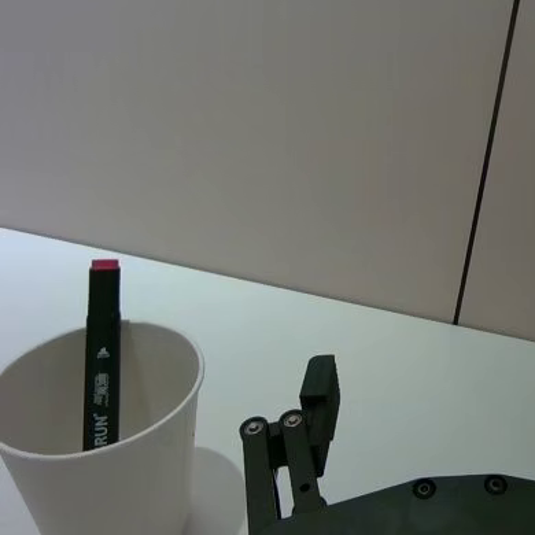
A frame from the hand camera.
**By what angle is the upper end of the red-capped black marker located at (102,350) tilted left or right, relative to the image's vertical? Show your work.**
Ends: upper (105,259); lower (100,447)
Result: Right by 1 degree.

